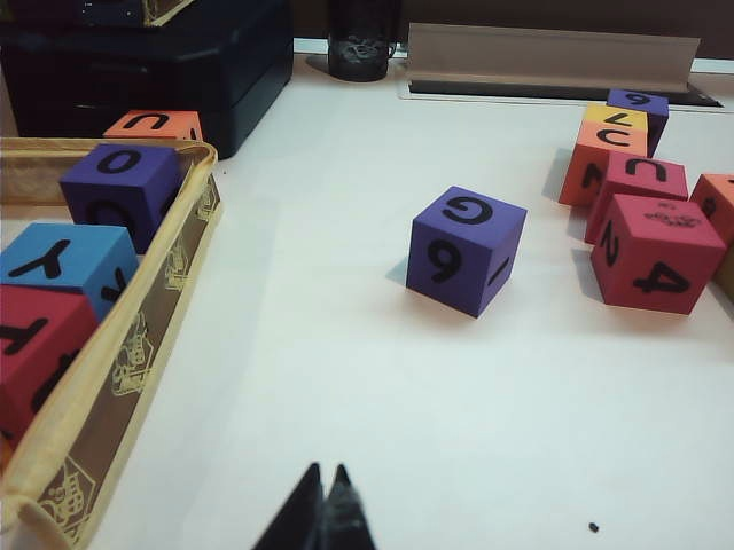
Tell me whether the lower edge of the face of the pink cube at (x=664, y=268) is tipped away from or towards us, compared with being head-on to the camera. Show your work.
Normal (right, down, forward): [-0.16, 0.59, -0.79]
Result: away from us
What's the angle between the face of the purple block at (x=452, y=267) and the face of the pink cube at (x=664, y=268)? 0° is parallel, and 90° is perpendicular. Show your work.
Normal (right, down, forward): [-0.55, 0.49, -0.68]
Other normal: [-0.16, 0.59, -0.79]
Result: 24 deg
